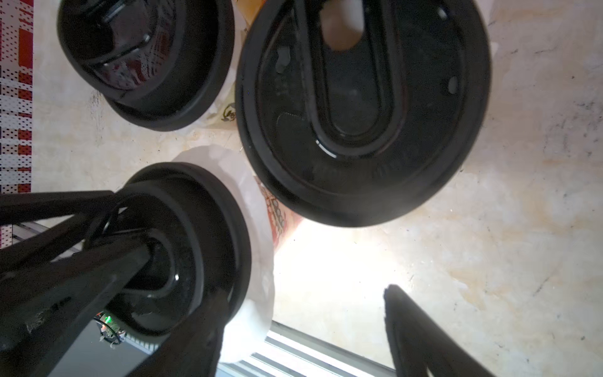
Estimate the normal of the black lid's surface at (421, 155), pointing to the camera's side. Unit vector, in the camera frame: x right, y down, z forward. (-0.18, 0.19, -0.96)
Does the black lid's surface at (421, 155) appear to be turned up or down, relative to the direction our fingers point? Up.
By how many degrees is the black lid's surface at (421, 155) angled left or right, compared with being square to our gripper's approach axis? Left by 10°.
